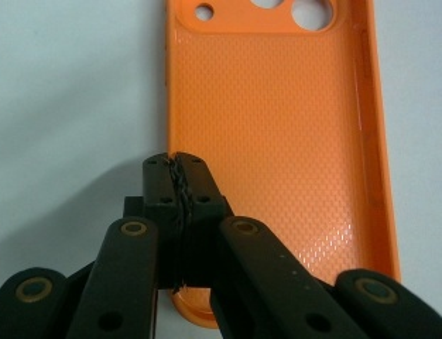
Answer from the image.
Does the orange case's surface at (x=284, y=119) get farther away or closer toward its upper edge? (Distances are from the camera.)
Farther away.

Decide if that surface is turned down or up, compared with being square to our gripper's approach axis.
Up.

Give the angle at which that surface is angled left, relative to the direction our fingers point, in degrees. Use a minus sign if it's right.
1

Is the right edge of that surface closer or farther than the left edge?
Farther.

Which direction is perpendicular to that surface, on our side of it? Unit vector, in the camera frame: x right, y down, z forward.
x=0.23, y=-0.16, z=-0.96

